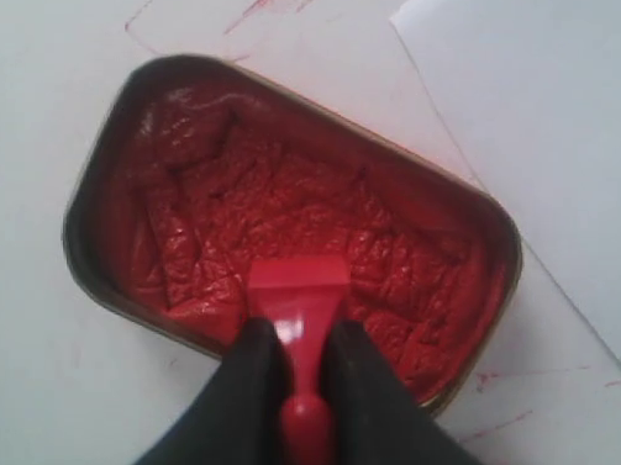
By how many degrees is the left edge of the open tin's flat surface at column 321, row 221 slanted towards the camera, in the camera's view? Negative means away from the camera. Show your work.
Normal (right, down, forward): x=0.00, y=0.13, z=-0.99
Result: 1
